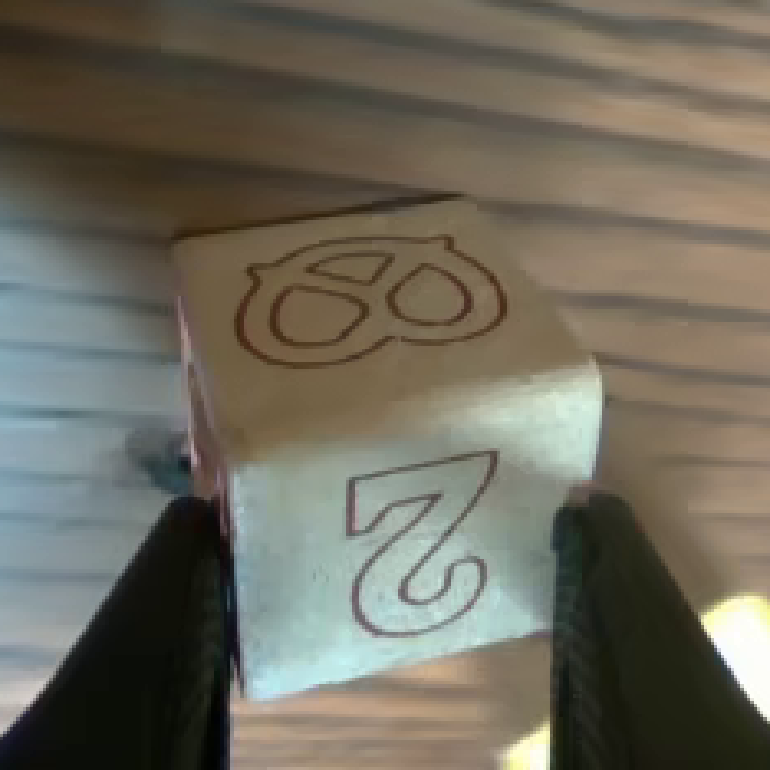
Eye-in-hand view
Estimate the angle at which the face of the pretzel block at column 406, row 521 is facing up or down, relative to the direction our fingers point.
1° down
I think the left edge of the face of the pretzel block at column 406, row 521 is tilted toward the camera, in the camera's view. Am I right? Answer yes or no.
yes
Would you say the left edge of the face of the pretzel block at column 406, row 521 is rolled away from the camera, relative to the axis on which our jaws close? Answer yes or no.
no
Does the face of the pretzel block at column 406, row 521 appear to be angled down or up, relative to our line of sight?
down
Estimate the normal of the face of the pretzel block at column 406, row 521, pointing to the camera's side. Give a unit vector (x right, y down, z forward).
(0.29, 0.59, -0.75)
